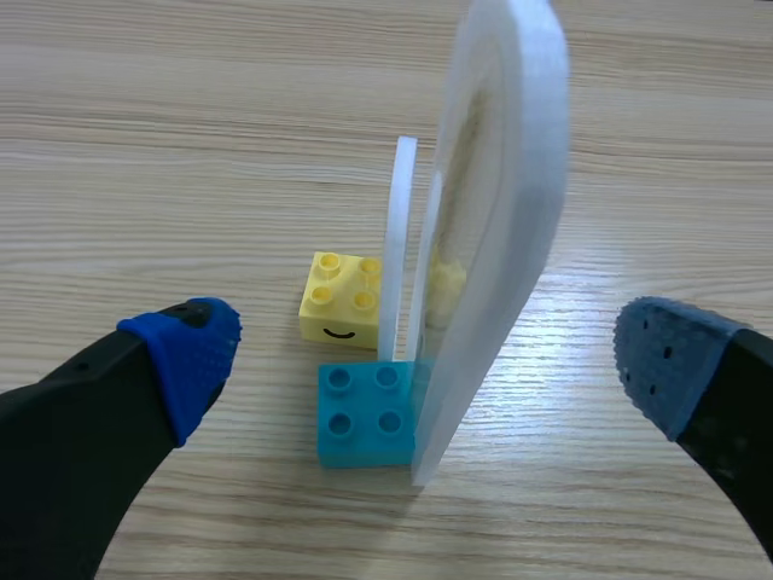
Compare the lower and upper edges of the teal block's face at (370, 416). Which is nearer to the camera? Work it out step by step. Normal (right, down, forward): (0.03, -0.55, -0.84)
Result: The lower edge.
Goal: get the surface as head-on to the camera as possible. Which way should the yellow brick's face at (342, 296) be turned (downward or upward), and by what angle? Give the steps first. Normal (right, down, forward): (0.00, -0.42, -0.91)
Result: Turn it 24 degrees downward.
